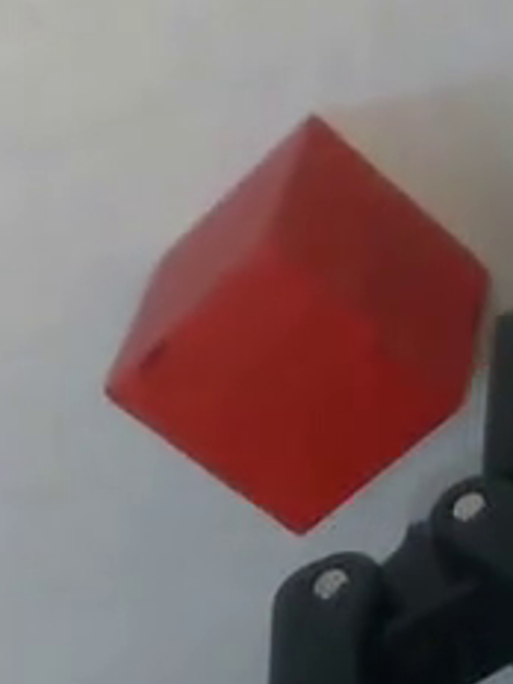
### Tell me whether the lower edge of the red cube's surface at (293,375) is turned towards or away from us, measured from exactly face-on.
Away

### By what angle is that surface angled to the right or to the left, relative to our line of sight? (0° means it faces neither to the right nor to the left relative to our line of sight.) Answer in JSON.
{"direction": "left", "degrees": 12}

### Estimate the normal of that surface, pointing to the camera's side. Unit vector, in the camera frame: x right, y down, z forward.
[-0.19, 0.56, -0.80]

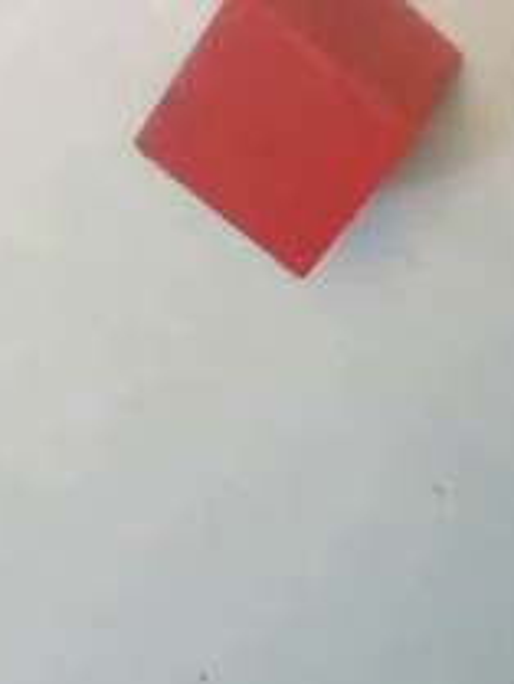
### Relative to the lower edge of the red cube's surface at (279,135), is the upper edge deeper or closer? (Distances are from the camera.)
Closer

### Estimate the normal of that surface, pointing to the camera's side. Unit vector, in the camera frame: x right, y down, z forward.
[-0.29, 0.48, -0.83]

